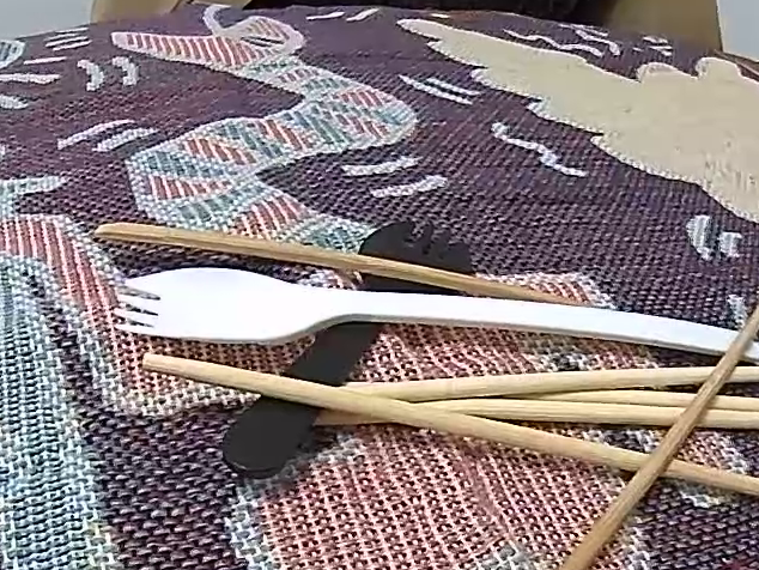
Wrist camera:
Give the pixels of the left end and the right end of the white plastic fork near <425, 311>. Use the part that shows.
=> <116, 308> and <733, 336>
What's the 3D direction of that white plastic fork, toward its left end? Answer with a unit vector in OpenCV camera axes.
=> [-0.98, -0.05, -0.18]
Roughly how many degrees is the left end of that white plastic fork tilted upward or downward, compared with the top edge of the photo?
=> up by 3°
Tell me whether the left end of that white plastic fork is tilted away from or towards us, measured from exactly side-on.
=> towards
